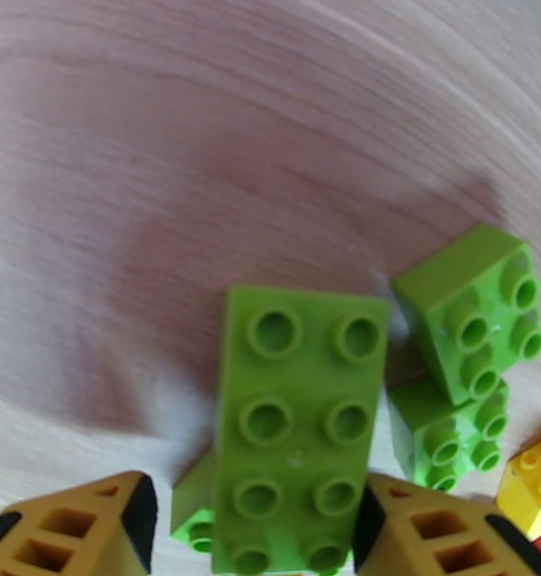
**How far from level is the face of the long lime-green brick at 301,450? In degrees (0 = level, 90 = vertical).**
18°

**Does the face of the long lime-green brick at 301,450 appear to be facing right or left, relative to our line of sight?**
right

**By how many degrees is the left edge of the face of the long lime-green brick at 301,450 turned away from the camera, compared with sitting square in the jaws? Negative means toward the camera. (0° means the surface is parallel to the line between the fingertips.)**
-4

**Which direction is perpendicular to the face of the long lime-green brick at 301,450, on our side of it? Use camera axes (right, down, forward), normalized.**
x=0.13, y=0.05, z=-0.99

